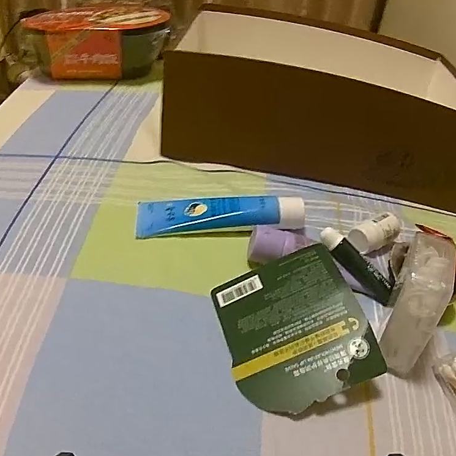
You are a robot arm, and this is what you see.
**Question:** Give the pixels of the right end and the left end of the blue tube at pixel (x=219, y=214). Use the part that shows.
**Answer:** (x=304, y=209) and (x=134, y=221)

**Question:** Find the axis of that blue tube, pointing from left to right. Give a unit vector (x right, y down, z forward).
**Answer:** x=1.00, y=-0.07, z=0.00

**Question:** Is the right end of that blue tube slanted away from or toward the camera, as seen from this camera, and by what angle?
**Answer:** 1 deg toward the camera.

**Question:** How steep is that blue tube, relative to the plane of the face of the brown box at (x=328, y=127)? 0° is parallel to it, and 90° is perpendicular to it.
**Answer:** 8 deg.

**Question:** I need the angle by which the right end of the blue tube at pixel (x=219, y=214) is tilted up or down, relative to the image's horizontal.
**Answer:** 4 deg up.

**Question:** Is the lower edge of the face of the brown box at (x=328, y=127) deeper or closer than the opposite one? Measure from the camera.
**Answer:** Deeper.

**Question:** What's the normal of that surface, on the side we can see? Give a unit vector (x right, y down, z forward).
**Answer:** x=-0.09, y=0.63, z=-0.77

